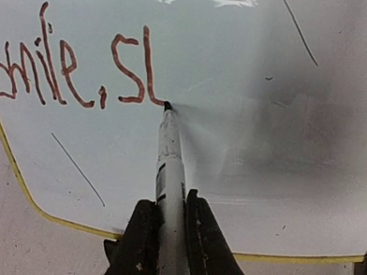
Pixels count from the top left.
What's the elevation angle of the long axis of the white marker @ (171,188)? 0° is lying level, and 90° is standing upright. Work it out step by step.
Ends: upper (168,102); lower (174,274)
Axis, lower to upper (right, down, forward): x=-0.06, y=-0.50, z=0.86
Up: x=-0.21, y=-0.37, z=-0.90
Result: 36°
